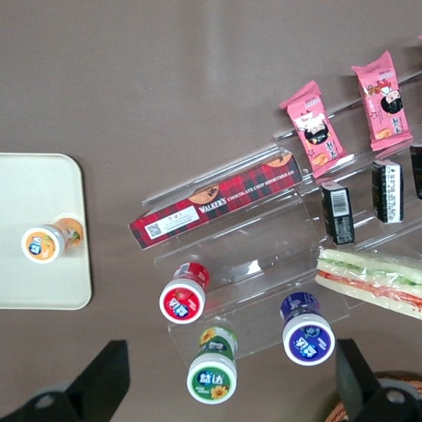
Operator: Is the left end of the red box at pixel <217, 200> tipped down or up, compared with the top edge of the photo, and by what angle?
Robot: down by 24°
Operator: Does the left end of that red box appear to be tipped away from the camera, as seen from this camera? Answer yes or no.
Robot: yes
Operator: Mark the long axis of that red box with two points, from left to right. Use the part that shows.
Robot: <134, 236> and <297, 165>
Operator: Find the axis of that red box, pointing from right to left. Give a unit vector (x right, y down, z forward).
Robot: (-0.90, 0.40, 0.19)
